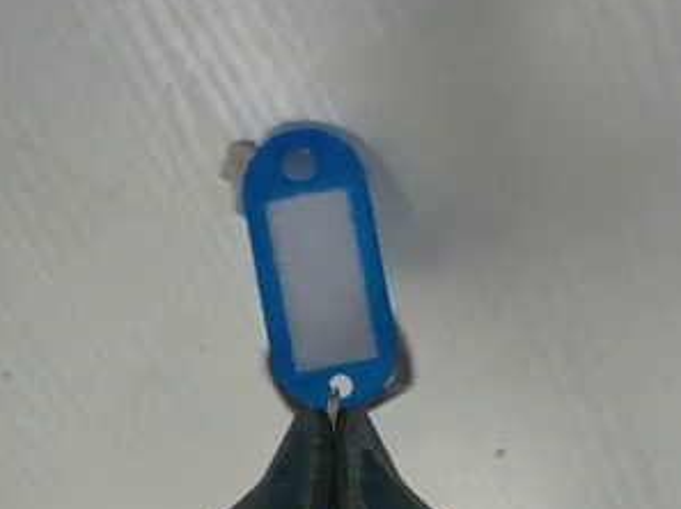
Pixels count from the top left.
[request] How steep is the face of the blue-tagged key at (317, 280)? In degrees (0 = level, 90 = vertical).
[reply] 25°.
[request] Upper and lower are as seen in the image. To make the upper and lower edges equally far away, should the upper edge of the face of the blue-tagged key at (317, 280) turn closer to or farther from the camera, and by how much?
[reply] Turn it farther from the camera by 5°.
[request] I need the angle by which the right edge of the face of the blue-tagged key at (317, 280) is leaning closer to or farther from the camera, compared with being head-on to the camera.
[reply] Closer to the camera by 6°.
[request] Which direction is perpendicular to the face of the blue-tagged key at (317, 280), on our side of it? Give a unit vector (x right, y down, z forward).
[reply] [-0.08, 0.06, -0.99]
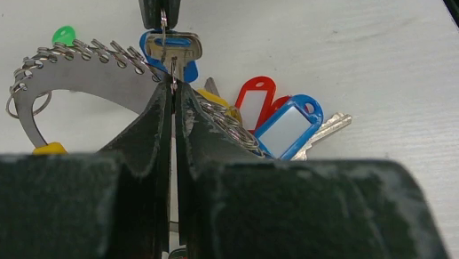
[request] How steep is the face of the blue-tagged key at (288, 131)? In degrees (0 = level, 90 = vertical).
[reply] 20°.
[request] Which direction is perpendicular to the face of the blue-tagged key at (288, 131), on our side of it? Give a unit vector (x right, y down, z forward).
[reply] [0.10, -0.16, -0.98]
